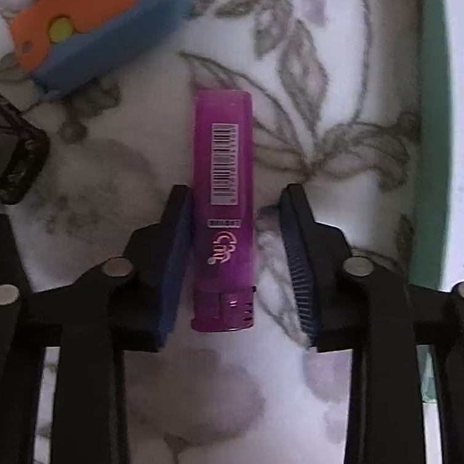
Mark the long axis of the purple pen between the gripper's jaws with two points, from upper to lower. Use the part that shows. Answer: (223, 90) and (226, 332)
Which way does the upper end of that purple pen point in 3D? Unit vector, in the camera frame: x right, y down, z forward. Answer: x=-0.01, y=-0.99, z=-0.12
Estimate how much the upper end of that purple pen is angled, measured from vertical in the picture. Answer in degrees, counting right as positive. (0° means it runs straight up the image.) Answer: -1
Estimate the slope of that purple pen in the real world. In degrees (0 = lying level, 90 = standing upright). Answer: 3 degrees
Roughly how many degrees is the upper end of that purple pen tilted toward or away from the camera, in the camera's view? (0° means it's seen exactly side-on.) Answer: 4 degrees toward
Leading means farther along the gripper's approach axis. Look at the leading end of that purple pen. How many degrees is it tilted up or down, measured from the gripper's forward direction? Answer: 62 degrees up
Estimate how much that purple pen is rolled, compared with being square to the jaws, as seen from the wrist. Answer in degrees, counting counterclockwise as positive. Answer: 1
